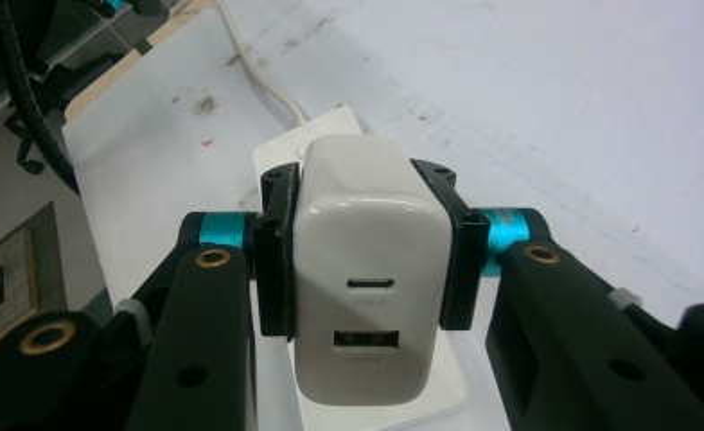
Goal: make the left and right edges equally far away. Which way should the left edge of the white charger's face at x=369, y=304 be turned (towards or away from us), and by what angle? turn it away from us by 6 deg
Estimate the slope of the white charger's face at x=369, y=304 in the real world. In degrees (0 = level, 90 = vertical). 53 deg
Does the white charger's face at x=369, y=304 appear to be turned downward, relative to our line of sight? yes
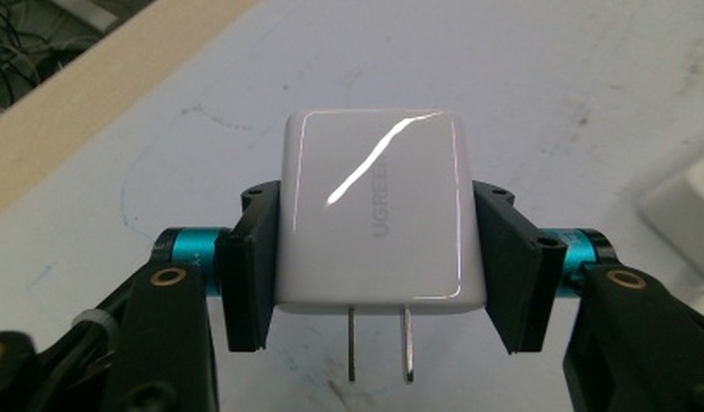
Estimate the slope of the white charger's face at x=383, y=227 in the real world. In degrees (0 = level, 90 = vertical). 6 deg
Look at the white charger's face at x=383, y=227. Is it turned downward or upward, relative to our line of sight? up
